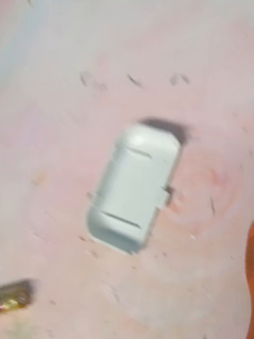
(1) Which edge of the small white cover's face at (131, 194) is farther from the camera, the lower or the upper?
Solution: Upper
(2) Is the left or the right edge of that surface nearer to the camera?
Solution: Right
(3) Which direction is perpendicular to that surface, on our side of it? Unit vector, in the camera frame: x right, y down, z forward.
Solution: (-0.50, -0.31, -0.81)
